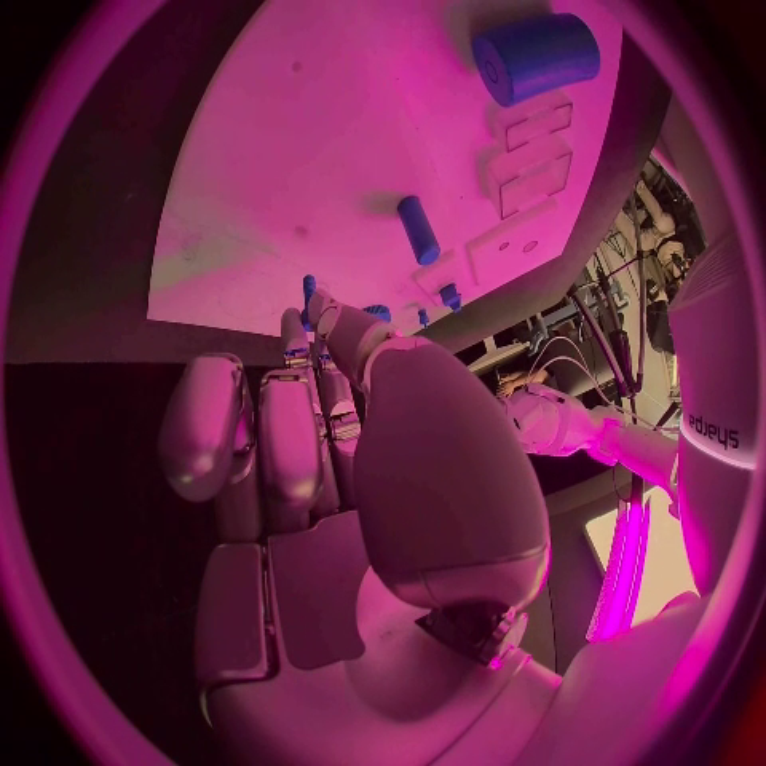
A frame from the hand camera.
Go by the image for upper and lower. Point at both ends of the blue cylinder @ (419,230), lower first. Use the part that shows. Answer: (432,262) and (404,198)
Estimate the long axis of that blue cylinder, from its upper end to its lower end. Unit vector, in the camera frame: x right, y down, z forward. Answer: (0.28, 0.94, -0.22)
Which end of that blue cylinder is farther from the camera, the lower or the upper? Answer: upper
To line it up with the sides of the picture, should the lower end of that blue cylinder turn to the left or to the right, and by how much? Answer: turn it left by 23°
